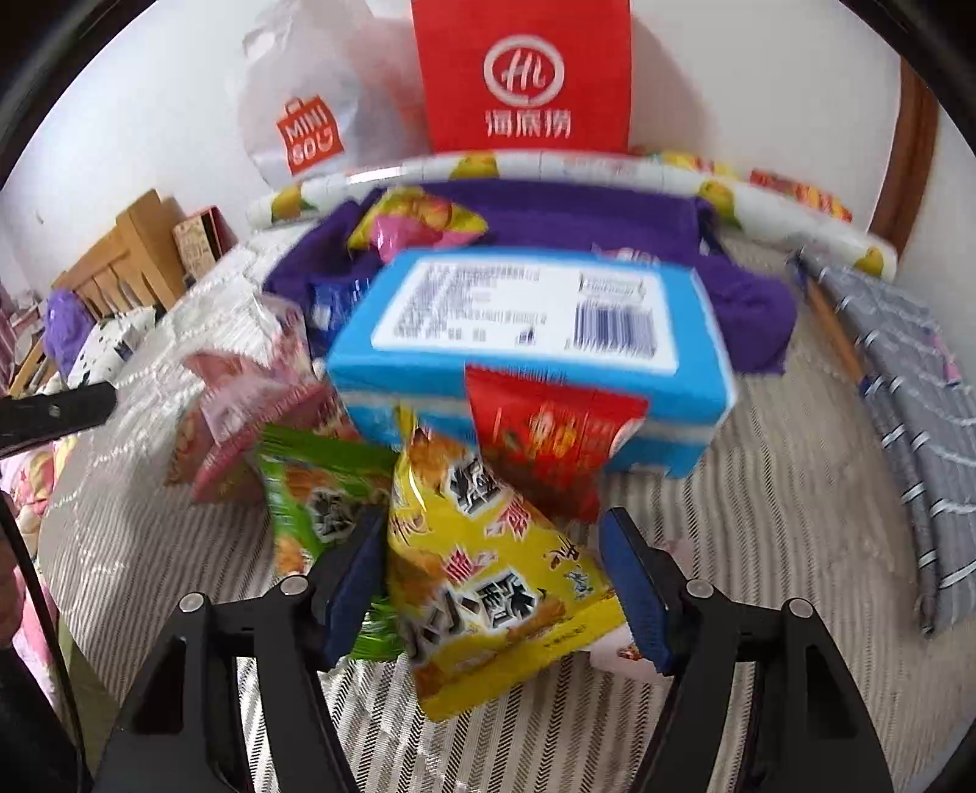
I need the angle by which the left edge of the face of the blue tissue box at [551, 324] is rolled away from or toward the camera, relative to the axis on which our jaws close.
5 deg away from the camera

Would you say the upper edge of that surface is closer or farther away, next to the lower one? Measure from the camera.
Farther away

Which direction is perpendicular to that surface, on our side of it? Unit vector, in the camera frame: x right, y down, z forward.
x=-0.09, y=-0.61, z=-0.78

